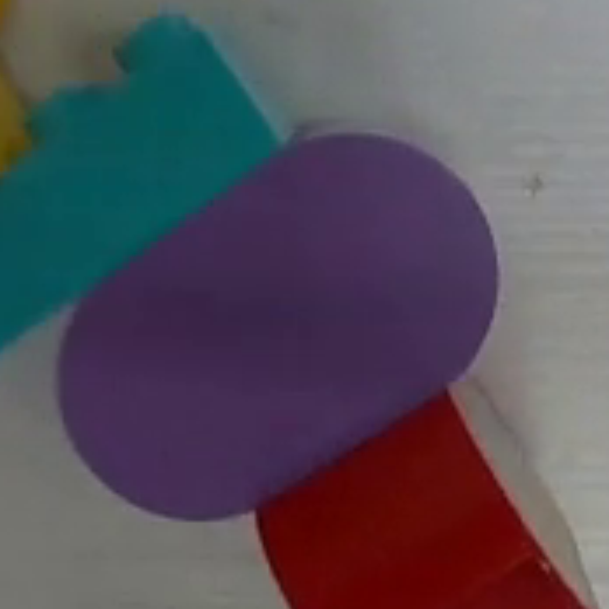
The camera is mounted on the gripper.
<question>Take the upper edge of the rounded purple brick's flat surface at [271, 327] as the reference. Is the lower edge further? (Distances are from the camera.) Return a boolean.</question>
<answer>True</answer>
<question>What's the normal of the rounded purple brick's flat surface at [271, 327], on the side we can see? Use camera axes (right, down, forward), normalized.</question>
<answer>x=-0.05, y=0.19, z=-0.98</answer>
